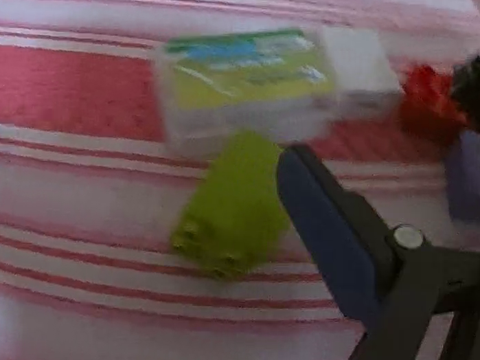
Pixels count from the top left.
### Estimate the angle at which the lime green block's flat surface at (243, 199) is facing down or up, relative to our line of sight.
up by 21°

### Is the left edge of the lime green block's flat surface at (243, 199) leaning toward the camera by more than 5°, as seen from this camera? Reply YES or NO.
YES

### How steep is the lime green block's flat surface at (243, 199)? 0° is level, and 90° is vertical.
7°

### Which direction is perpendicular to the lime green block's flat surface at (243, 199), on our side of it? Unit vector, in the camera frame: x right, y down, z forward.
(0.26, -0.39, -0.88)

